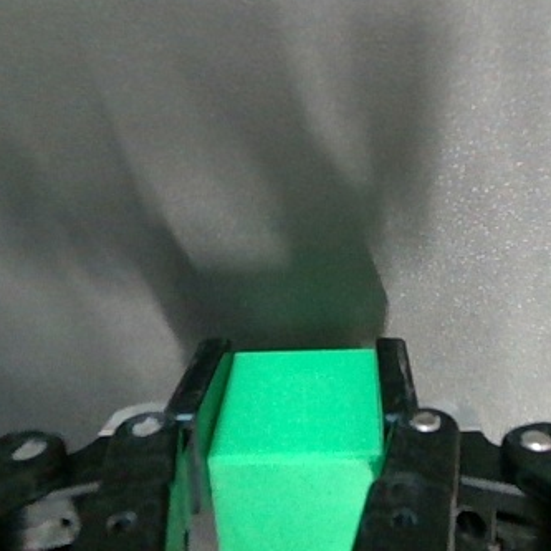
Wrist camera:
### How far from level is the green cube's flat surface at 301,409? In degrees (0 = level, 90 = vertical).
90°

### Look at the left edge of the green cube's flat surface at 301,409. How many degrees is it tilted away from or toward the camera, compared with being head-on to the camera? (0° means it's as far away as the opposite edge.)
away by 6°

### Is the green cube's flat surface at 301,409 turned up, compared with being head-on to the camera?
yes

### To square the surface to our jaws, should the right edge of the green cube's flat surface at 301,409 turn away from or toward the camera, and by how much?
turn it away from the camera by 1°

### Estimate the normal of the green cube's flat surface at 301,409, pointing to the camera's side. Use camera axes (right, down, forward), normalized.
[-0.08, -0.83, -0.55]

